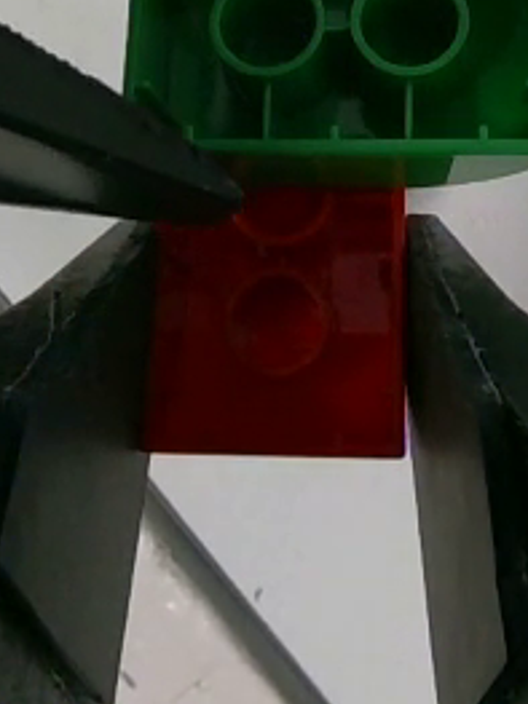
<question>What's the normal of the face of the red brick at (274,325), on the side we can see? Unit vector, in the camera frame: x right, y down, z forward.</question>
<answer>[-0.10, -0.08, -0.99]</answer>
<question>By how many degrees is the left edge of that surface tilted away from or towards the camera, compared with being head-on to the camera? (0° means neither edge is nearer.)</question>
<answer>away by 5°</answer>
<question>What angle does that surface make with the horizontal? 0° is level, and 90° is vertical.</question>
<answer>27°</answer>
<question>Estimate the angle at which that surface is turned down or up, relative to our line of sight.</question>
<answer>up by 6°</answer>
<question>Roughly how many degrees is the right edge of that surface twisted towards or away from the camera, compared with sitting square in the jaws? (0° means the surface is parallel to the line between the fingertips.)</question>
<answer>towards by 2°</answer>
